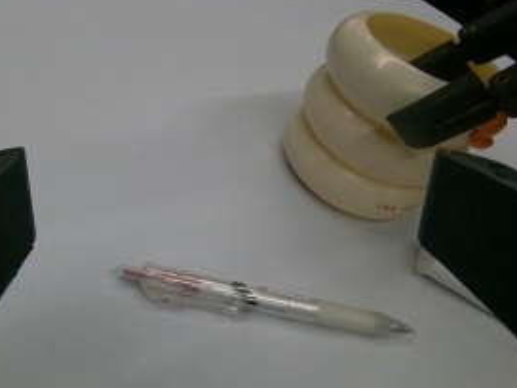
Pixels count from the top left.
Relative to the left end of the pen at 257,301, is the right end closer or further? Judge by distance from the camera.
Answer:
Further.
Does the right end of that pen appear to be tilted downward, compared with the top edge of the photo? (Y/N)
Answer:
Y
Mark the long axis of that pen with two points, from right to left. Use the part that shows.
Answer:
413,330 and 118,274
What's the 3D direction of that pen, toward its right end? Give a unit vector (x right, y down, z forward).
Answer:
x=0.94, y=0.21, z=0.27
